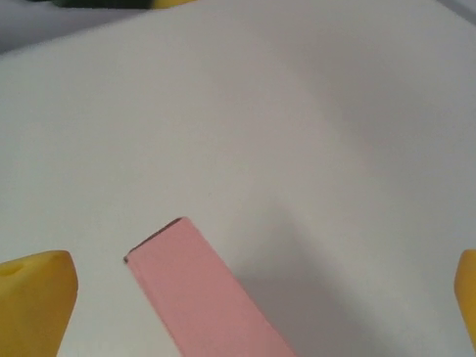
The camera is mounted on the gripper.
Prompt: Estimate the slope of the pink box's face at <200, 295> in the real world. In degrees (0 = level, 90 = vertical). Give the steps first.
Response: Normal (right, down, forward): (-0.11, -0.57, -0.81)
Up: (-0.19, -0.59, -0.79)
Result: 5 deg

